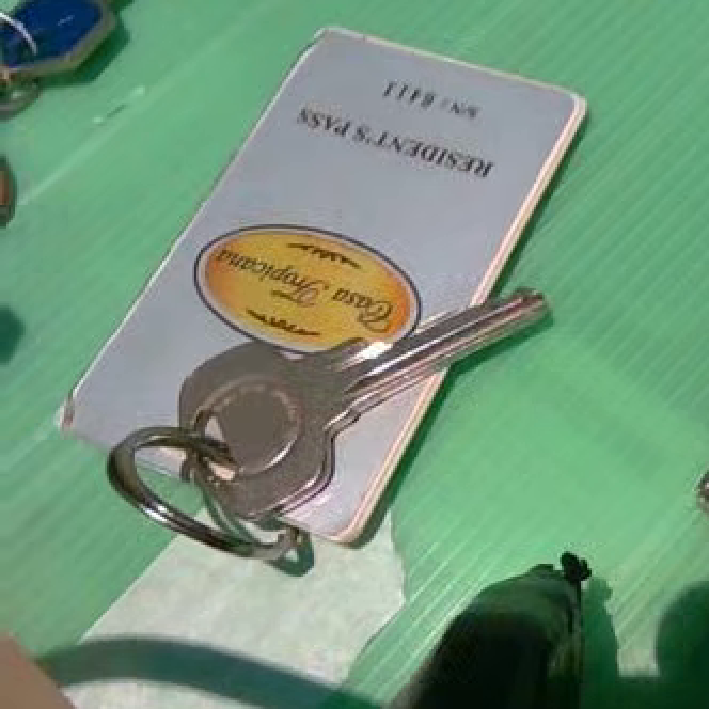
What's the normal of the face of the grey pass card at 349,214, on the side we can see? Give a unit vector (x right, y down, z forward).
(-0.37, -0.49, -0.79)
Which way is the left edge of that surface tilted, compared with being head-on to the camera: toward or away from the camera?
Away from the camera.
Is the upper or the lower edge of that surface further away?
The upper edge.
